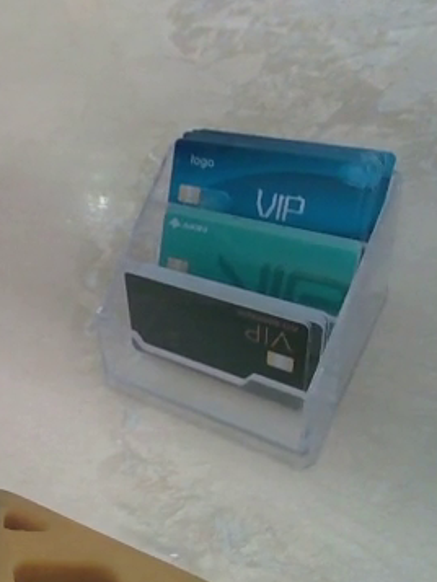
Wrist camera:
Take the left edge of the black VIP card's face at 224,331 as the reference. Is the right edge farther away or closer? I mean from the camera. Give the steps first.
Normal (right, down, forward): x=-0.42, y=0.54, z=-0.73
Result: closer
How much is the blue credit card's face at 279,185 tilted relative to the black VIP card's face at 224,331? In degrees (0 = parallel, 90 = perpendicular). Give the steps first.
Normal (right, down, forward): x=-0.40, y=0.23, z=-0.89
Other normal: x=-0.42, y=0.54, z=-0.73
Result: 20°
